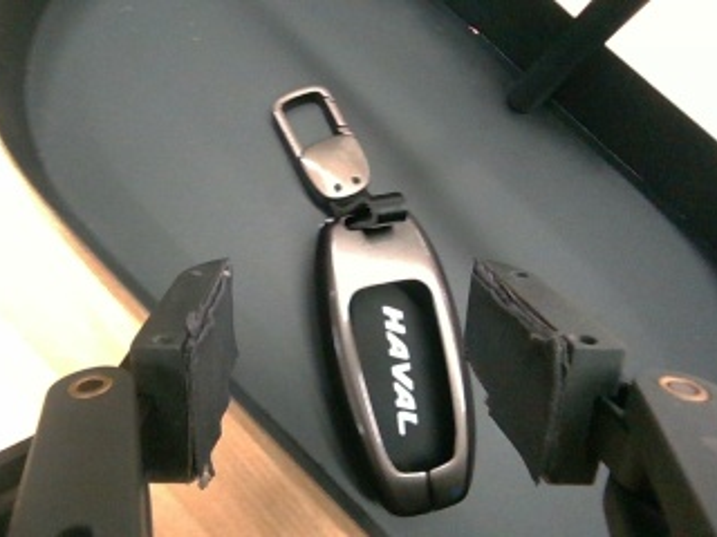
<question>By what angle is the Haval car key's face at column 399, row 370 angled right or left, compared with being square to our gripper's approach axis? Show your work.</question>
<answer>Normal (right, down, forward): (0.11, -0.22, -0.97)
Fingers: (-0.10, -0.31, 0.95)
Result: 0°</answer>
